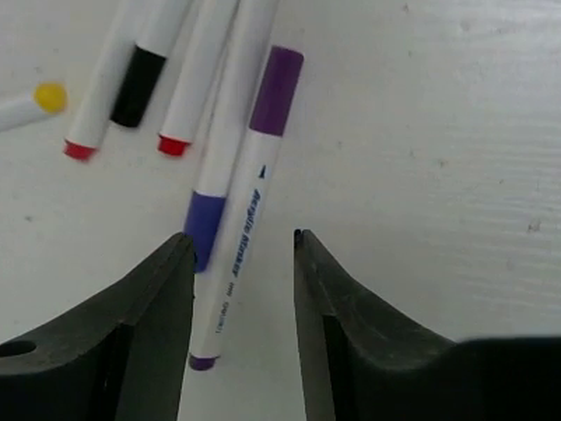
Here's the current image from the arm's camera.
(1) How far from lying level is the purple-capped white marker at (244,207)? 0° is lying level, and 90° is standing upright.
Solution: 3°.
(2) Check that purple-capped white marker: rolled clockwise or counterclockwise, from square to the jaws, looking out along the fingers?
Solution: Clockwise.
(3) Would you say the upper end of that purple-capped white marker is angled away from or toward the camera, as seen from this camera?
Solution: Toward.
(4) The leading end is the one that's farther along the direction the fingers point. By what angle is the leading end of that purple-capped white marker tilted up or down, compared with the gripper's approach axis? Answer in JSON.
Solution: {"direction": "up", "degrees": 53}
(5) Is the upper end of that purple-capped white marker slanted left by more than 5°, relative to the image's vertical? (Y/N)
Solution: N
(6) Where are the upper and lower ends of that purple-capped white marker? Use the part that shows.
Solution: (289,49) and (197,370)
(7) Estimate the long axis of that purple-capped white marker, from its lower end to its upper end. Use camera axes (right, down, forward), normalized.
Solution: (0.28, -0.92, -0.27)
